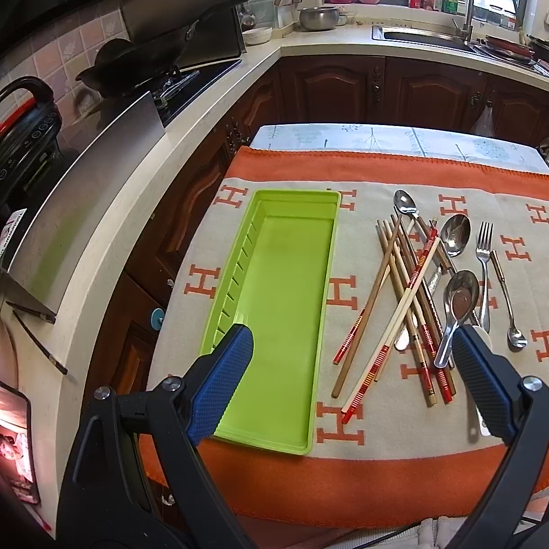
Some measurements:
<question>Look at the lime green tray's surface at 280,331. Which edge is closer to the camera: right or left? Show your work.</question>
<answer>Normal (right, down, forward): (-0.20, -0.51, -0.83)
Result: right</answer>
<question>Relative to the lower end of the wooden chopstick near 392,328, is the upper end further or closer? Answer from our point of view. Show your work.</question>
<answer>Ends: upper 437,231; lower 341,421
Axis, lower to upper (right, down, forward): (0.57, -0.79, 0.22)
Result: further</answer>
